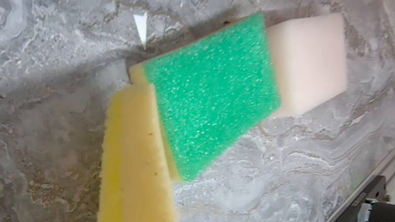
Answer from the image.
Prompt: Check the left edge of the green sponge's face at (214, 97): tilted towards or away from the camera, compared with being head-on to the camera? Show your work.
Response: Normal (right, down, forward): [0.70, -0.09, -0.71]
Result: Towards the camera

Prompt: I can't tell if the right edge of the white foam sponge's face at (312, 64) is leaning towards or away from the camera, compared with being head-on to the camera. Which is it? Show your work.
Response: Normal (right, down, forward): [0.69, -0.07, -0.72]
Result: Away from the camera

